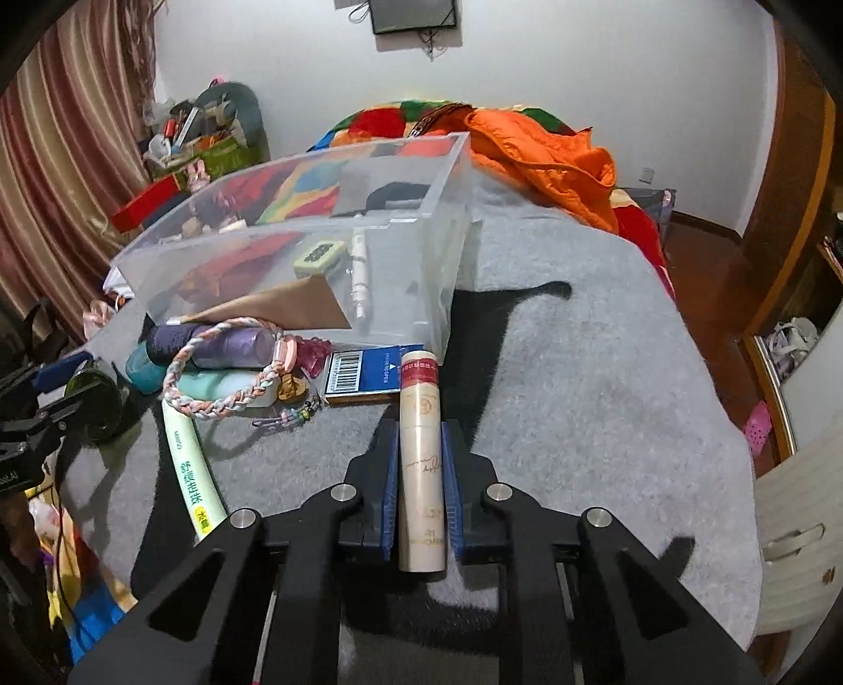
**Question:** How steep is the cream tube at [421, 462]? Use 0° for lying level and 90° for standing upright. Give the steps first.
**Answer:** Ends: lower [422, 572]; upper [419, 351]
Axis, upper to lower (right, down, forward): x=0.02, y=0.82, z=-0.57
Up: x=-0.07, y=-0.70, z=-0.71
Result: 10°

